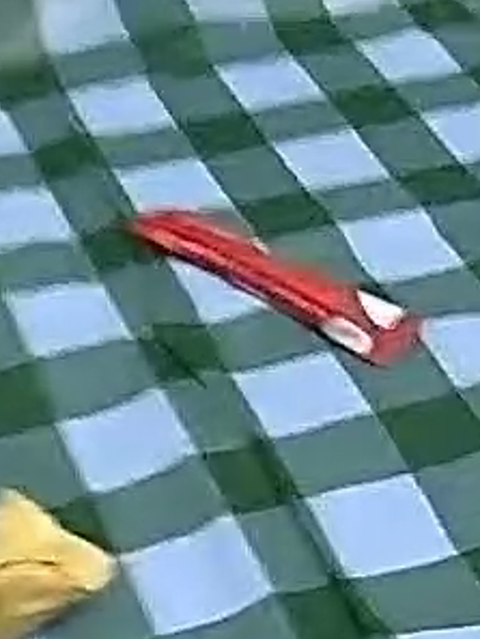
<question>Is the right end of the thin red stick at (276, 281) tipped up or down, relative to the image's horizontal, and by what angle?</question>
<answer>26° down.</answer>
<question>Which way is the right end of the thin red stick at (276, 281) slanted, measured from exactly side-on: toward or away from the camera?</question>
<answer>Toward.</answer>
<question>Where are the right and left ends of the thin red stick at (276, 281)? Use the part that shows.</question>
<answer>(417, 353) and (133, 212)</answer>
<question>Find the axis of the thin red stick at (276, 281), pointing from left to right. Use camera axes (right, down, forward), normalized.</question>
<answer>[0.78, 0.40, -0.49]</answer>
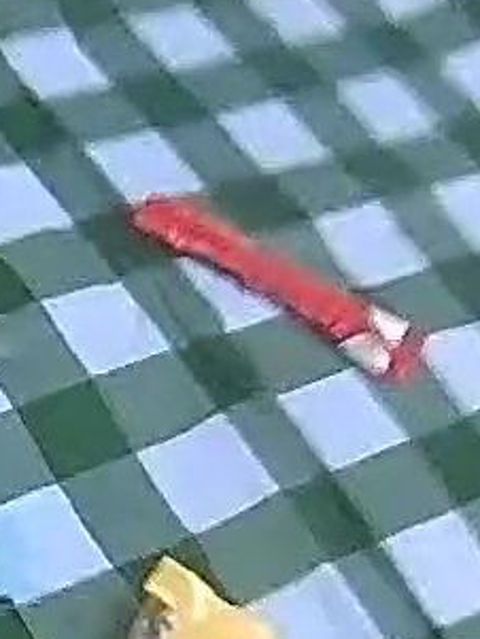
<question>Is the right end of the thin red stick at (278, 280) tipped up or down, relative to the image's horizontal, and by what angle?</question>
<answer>31° down.</answer>
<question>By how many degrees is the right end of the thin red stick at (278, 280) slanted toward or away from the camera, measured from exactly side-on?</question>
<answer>7° toward.</answer>
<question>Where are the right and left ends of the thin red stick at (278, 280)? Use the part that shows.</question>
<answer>(418, 367) and (135, 198)</answer>
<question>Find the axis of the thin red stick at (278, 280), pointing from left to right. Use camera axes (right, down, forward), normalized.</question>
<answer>[0.86, 0.48, -0.14]</answer>
